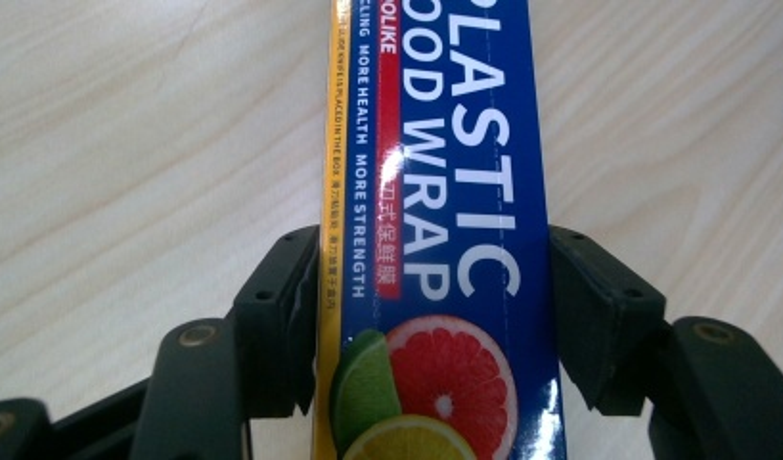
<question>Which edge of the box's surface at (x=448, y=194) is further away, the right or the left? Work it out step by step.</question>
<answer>Normal (right, down, forward): x=0.10, y=-0.30, z=-0.95
Result: The right edge</answer>
